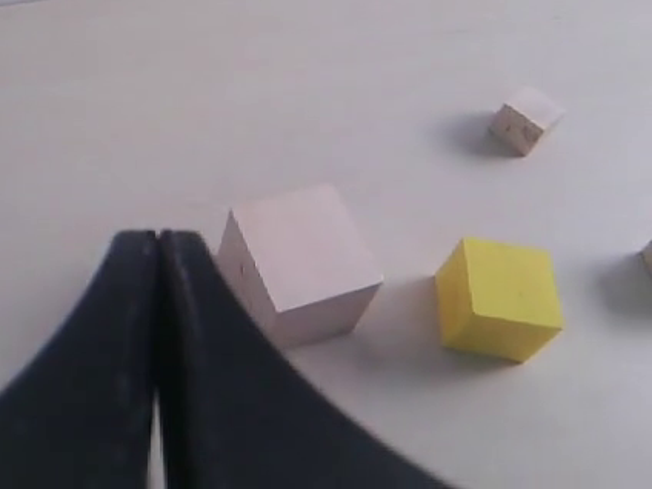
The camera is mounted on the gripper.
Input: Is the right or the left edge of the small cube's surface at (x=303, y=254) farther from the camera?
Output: Right.
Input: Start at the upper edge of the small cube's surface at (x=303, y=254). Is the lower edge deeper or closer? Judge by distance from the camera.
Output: Closer.
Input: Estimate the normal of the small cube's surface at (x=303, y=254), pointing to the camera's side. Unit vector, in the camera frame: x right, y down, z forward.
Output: x=0.25, y=-0.49, z=-0.83
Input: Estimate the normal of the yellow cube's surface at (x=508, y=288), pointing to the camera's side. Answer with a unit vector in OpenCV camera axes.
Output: x=0.24, y=-0.50, z=-0.83
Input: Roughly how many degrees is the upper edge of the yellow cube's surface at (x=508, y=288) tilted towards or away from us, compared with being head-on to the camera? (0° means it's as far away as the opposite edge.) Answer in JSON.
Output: {"direction": "away", "degrees": 31}
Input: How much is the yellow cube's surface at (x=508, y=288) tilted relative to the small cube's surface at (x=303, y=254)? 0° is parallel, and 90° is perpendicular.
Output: 0 degrees.
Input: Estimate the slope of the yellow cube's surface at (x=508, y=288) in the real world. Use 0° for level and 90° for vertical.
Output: 0 degrees.
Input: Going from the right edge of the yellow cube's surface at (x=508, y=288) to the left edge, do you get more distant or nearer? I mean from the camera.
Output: Nearer.
